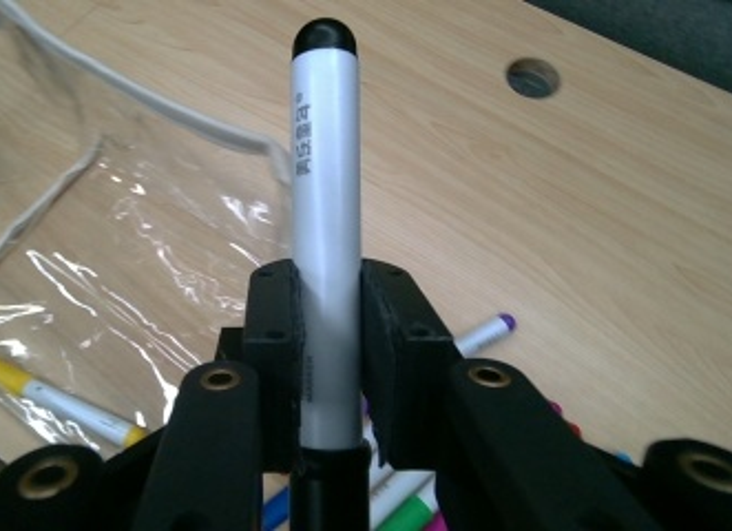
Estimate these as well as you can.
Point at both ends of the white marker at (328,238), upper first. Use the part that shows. (321,20) and (335,448)
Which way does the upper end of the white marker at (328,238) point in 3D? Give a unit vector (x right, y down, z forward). [-0.04, -0.99, 0.09]
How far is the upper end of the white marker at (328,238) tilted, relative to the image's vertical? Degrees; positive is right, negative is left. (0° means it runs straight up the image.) -2
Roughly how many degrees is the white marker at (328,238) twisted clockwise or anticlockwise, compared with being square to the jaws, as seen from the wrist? Anticlockwise by 2 deg.
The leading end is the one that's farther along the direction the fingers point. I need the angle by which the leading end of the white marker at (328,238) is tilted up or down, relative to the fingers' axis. Up by 66 deg.
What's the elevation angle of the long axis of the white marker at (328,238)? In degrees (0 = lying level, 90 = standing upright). 17 deg.
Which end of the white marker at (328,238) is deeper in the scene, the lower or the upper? Upper.
